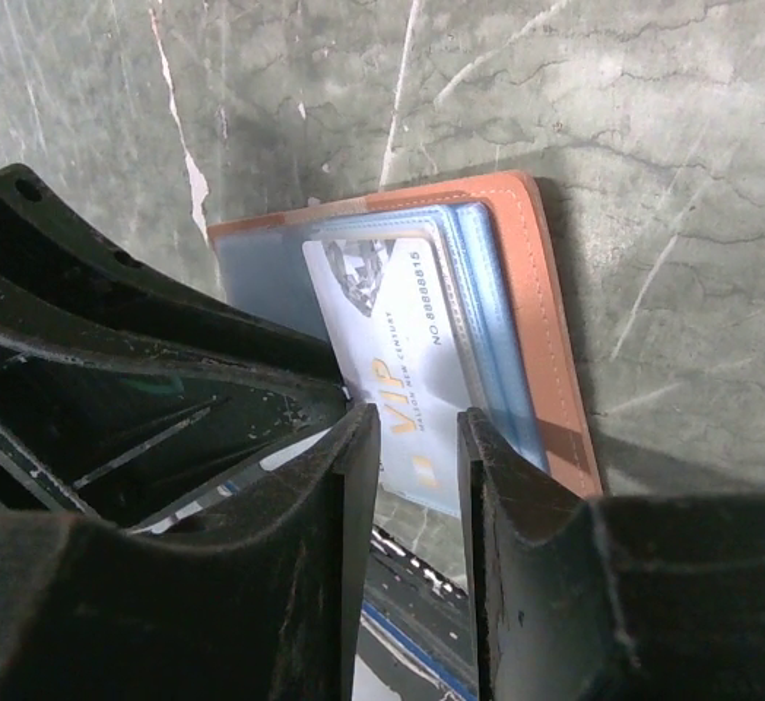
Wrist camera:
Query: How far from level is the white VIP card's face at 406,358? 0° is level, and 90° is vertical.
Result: 5°
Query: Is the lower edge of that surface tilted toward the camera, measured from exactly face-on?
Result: no
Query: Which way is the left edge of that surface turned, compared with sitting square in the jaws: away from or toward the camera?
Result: away
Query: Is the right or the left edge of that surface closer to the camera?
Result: right
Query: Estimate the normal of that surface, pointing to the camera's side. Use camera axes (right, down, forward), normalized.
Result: x=-0.69, y=0.45, z=-0.56
